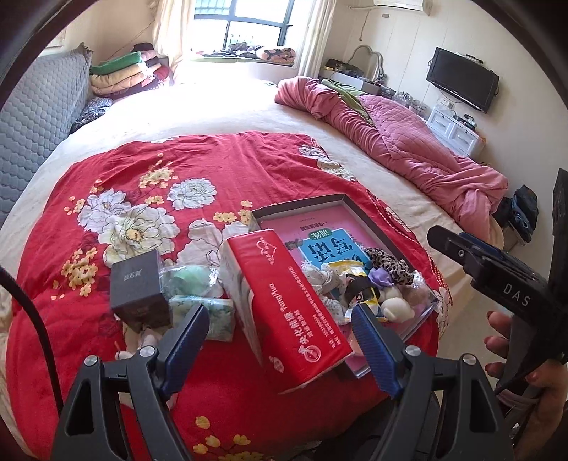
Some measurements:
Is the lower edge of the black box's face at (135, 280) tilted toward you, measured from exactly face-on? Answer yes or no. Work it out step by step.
Normal (right, down, forward): [0.06, -0.73, -0.69]
Result: Yes
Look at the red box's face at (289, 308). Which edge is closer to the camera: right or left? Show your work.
Normal (right, down, forward): [0.24, -0.71, -0.67]
Result: The left edge
